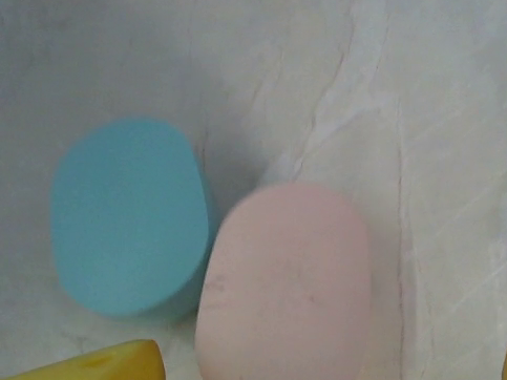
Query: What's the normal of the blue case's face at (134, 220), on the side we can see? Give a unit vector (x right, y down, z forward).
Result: x=-0.19, y=-0.40, z=-0.90
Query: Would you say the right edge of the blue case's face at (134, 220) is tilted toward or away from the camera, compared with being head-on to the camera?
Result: Toward.
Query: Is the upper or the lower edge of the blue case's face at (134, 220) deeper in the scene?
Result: Upper.
